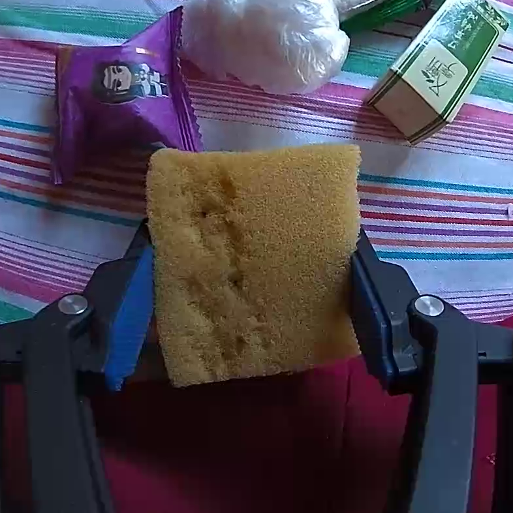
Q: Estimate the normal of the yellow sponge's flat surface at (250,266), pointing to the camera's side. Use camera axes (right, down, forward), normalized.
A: (0.00, 0.10, -1.00)
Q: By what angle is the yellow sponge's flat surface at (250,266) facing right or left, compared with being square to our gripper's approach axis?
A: 1° left
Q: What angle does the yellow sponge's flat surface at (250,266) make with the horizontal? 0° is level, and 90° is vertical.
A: 5°
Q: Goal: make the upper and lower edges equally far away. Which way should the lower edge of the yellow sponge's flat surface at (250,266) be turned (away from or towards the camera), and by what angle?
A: turn it 7° towards the camera
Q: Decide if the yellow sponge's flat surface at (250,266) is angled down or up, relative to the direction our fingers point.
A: up
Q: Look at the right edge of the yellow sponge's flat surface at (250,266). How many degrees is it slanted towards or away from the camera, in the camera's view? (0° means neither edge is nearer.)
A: 1° towards the camera
